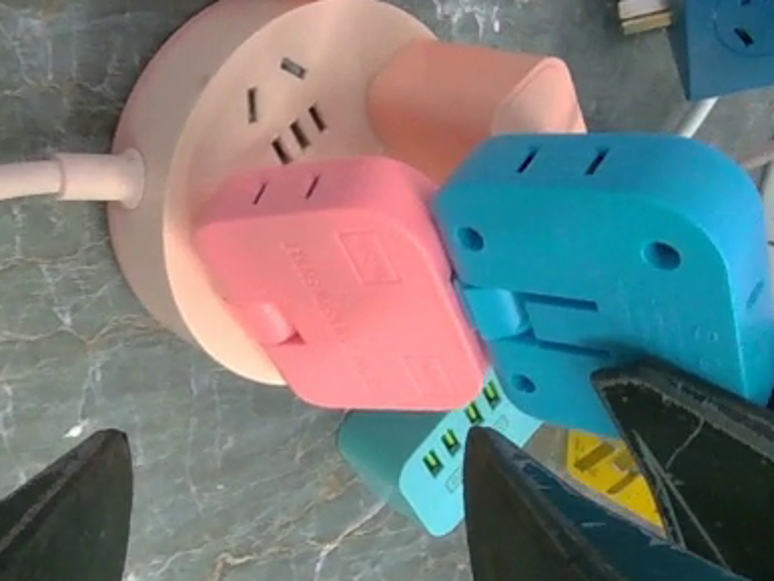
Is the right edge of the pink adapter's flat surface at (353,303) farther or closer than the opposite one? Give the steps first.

Normal (right, down, forward): (-0.34, 0.69, -0.63)
Result: Closer

